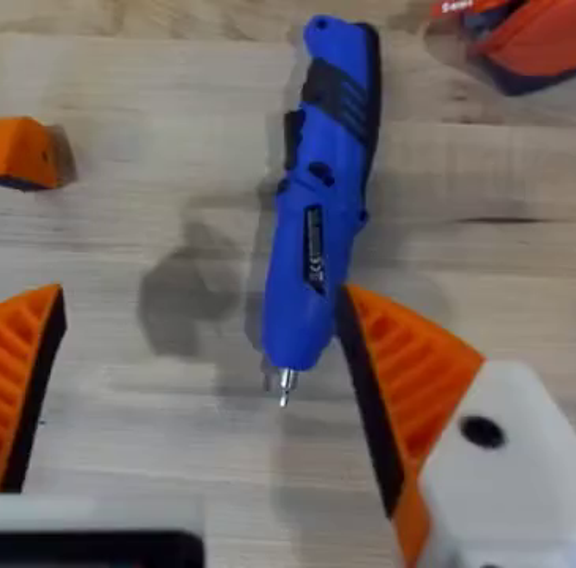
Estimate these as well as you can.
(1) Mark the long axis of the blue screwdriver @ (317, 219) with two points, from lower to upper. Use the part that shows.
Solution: (284, 405) and (352, 18)
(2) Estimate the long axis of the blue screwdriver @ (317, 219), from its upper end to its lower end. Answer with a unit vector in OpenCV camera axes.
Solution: (-0.17, 0.98, 0.03)
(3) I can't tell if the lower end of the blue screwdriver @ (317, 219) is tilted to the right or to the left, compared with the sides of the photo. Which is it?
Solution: left
